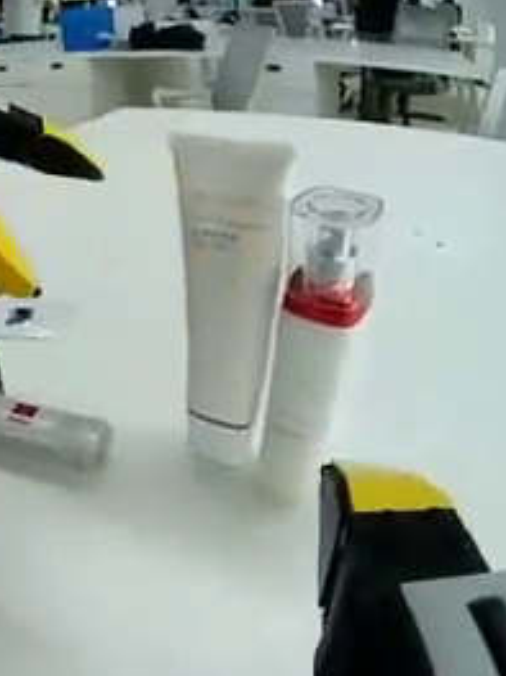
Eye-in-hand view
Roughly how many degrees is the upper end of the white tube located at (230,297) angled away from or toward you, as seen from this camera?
Toward by 30 degrees

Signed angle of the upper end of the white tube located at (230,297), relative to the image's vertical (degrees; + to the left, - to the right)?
-3

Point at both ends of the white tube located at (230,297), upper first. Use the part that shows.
(233,133) and (215,461)

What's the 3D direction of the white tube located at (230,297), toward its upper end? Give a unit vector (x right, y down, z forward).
(0.07, -0.85, -0.52)

